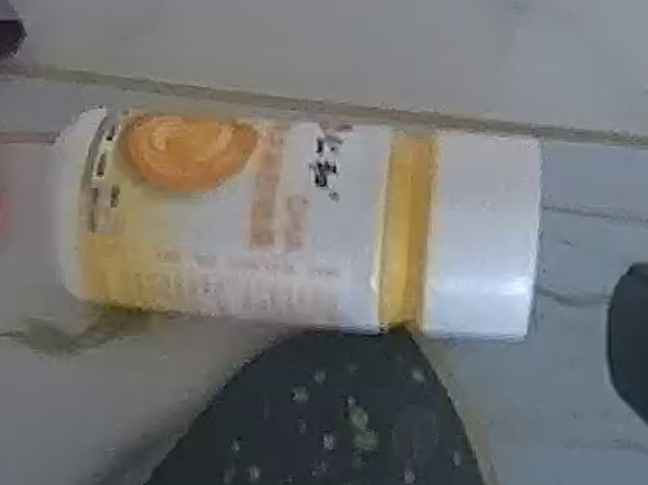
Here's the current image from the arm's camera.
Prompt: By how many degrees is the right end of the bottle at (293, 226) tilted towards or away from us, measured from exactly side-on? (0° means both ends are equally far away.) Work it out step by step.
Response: Ends: right (538, 244); left (48, 201)
Axis, left to right (right, down, forward): x=0.99, y=0.09, z=-0.12
Result: Towards us by 9 deg

